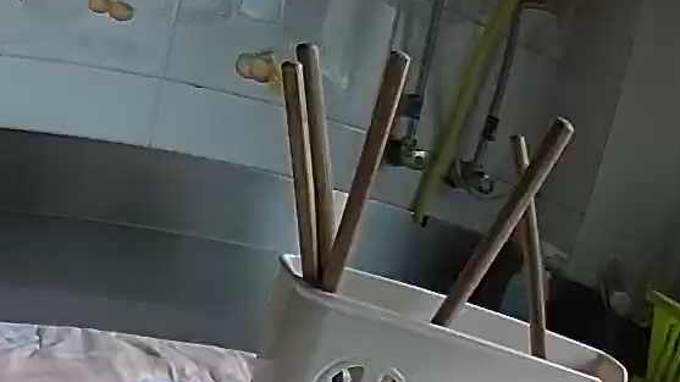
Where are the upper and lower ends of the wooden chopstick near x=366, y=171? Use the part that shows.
x=403, y=52 and x=327, y=290
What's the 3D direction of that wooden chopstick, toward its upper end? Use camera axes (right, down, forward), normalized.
(0.28, -0.86, -0.44)
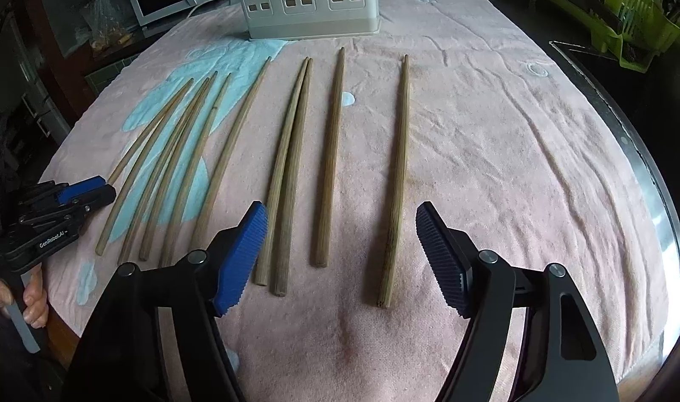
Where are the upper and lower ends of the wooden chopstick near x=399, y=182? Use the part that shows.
x=405, y=54 and x=382, y=307
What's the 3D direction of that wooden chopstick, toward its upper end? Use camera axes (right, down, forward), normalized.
(0.21, -0.85, 0.48)
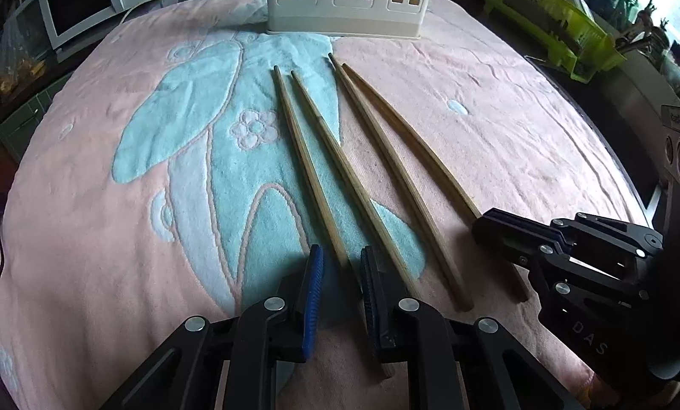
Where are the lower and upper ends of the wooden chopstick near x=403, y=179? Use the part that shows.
x=467, y=310 and x=328, y=54
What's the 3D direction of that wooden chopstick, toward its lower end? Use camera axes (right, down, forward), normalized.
(0.33, 0.84, -0.44)
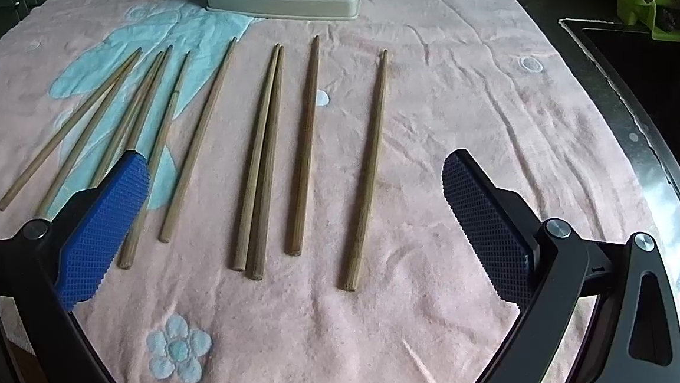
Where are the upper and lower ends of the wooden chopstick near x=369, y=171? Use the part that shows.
x=384, y=49 and x=347, y=290
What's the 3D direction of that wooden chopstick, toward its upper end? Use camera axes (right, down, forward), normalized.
(0.17, -0.81, 0.56)
